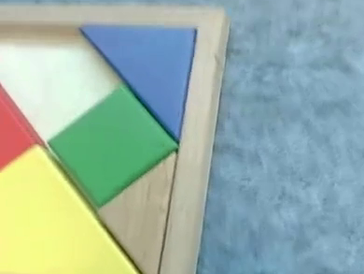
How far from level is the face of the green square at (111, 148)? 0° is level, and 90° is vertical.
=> 0 deg
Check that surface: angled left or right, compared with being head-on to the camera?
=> left
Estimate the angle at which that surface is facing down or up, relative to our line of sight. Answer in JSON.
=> {"direction": "up", "degrees": 25}
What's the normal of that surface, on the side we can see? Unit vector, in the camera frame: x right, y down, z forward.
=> x=-0.30, y=-0.41, z=-0.86
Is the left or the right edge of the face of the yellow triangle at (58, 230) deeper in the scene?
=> the left edge
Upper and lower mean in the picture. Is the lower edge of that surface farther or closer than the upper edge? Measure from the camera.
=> closer
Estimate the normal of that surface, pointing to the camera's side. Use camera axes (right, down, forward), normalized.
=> x=-0.31, y=-0.40, z=-0.86
